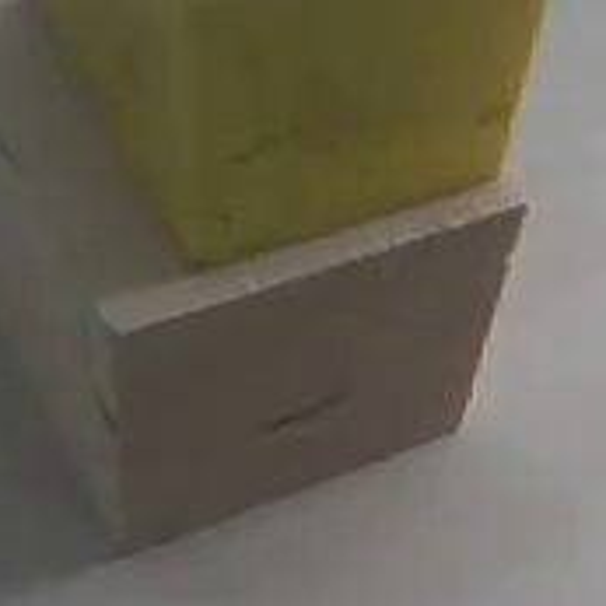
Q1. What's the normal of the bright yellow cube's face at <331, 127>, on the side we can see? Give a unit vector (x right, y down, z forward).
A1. (0.42, 0.75, -0.50)

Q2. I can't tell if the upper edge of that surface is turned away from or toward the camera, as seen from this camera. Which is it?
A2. toward the camera

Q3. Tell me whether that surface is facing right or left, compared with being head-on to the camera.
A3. right

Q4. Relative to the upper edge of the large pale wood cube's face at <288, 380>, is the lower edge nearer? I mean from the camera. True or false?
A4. false

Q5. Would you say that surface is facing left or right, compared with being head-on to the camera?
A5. right

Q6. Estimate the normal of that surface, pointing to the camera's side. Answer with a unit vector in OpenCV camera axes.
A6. (0.44, 0.76, -0.47)

